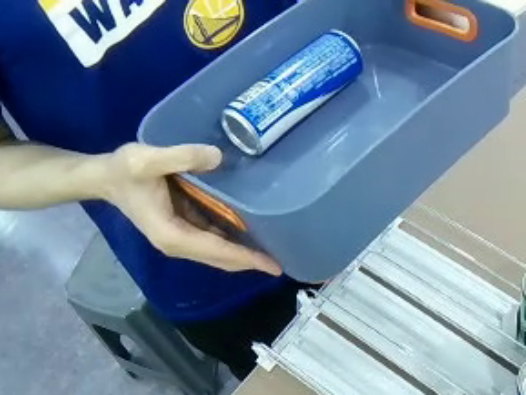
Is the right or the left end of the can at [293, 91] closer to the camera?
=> left
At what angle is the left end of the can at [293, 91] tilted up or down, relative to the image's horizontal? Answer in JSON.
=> {"direction": "down", "degrees": 36}
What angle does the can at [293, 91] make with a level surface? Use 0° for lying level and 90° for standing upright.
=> 4°
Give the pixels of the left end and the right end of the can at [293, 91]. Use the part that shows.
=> [230, 140] and [358, 45]
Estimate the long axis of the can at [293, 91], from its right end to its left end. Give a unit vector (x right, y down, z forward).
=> (-0.72, 0.63, -0.30)
